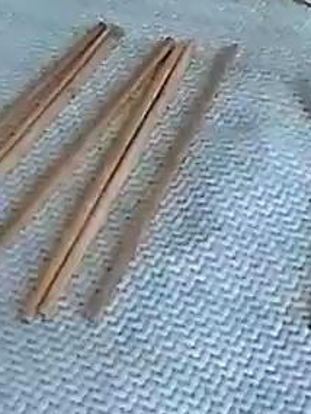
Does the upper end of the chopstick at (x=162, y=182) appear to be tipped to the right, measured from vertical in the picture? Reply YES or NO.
YES
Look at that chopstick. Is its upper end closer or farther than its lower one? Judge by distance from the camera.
farther
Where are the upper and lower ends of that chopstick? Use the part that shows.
(x=234, y=43) and (x=91, y=319)
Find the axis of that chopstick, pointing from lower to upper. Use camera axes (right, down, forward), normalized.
(0.33, -0.65, 0.68)
